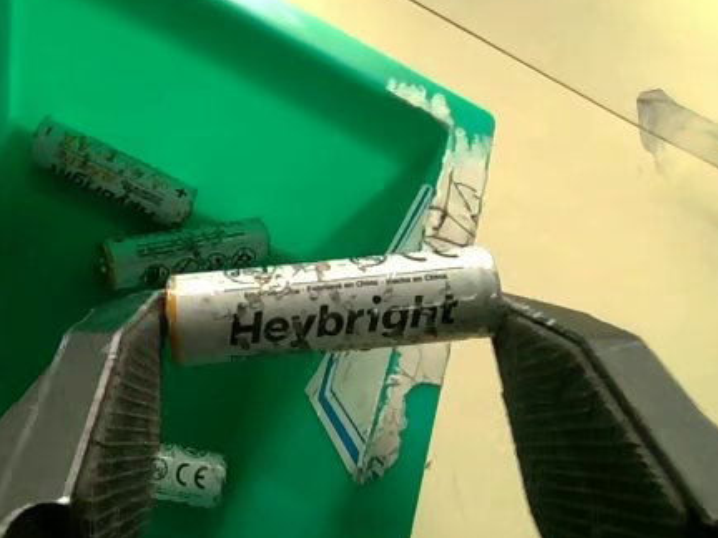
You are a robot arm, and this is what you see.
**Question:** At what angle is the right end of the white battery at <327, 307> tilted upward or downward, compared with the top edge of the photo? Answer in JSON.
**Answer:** {"direction": "up", "degrees": 4}

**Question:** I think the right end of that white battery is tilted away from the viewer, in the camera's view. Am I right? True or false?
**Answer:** True

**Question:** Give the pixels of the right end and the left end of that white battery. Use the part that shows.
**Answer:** <500, 293> and <167, 319>

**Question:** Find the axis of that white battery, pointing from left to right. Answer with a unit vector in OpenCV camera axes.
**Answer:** (0.98, -0.08, 0.19)

